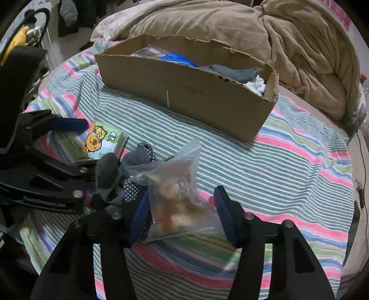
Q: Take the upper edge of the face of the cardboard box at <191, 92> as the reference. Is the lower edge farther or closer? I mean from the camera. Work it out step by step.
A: Normal (right, down, forward): [-0.47, 0.75, -0.46]
Result: farther
